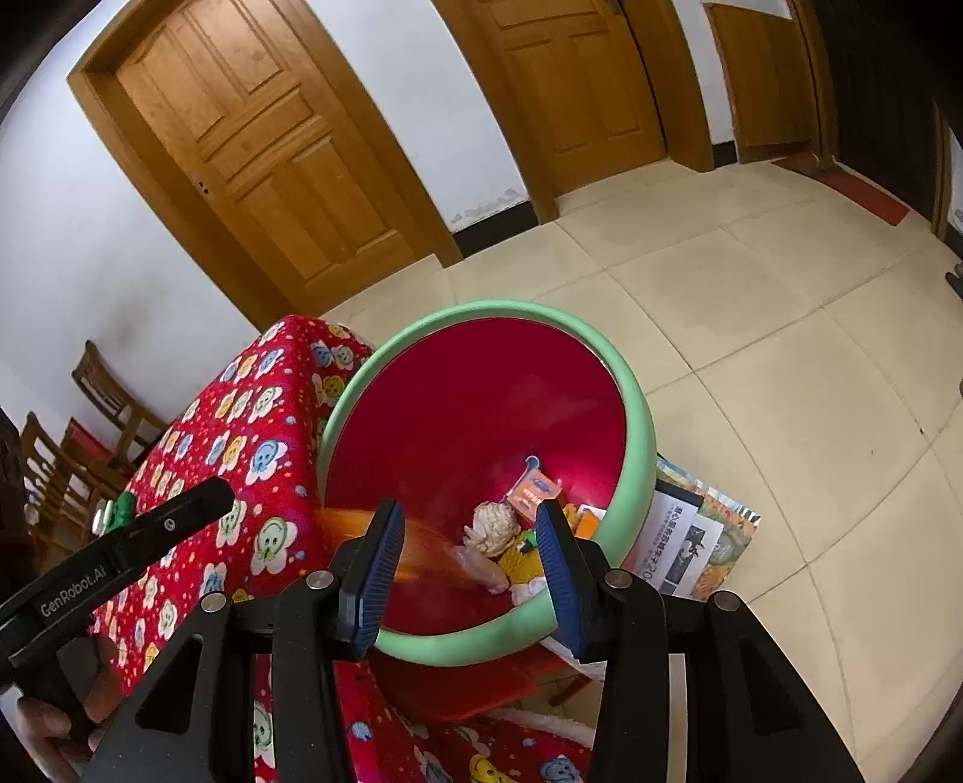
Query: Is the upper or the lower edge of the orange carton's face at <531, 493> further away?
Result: upper
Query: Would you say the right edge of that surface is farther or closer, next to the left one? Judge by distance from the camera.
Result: closer
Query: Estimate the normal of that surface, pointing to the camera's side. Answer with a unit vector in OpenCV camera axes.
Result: (-0.30, -0.54, -0.78)
